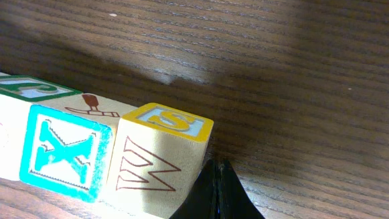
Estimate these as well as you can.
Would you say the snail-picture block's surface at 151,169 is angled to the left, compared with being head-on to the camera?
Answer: yes
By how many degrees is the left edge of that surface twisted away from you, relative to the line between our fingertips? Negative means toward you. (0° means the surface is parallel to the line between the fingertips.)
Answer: 2
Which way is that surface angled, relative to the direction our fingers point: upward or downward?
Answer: up
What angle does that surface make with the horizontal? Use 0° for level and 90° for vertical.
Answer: 5 degrees
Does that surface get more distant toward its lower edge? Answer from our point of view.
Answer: yes
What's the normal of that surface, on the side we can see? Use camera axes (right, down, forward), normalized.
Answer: [-0.11, 0.15, -0.98]
